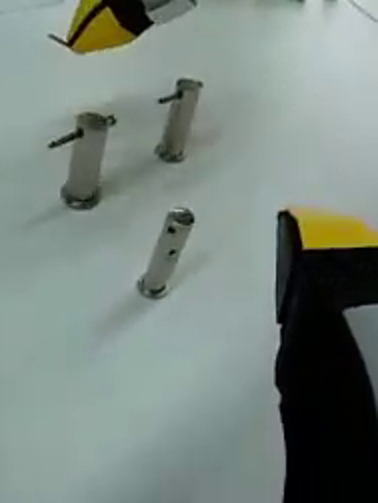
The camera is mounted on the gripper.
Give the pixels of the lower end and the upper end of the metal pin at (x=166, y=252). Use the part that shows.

(x=147, y=297) and (x=184, y=207)

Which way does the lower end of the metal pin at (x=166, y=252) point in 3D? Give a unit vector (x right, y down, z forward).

x=-0.26, y=0.62, z=0.74

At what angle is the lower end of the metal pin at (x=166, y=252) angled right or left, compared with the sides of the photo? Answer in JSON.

{"direction": "left", "degrees": 23}

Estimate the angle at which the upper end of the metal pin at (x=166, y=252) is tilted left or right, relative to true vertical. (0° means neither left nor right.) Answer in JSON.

{"direction": "none", "degrees": 0}

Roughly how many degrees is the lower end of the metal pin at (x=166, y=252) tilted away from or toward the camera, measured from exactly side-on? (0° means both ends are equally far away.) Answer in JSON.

{"direction": "away", "degrees": 50}

